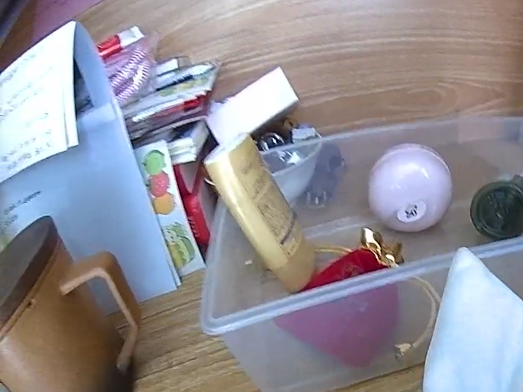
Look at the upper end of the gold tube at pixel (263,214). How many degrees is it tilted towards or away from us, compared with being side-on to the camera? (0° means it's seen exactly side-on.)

towards by 20°

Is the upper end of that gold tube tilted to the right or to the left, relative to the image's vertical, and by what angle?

left by 30°

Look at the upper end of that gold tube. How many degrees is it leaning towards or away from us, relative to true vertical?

away by 10°

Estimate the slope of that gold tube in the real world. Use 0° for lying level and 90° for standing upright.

73°

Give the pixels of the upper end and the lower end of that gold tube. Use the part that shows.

(224,142) and (307,285)

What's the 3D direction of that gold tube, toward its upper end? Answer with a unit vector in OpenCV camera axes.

(-0.50, -0.82, -0.28)

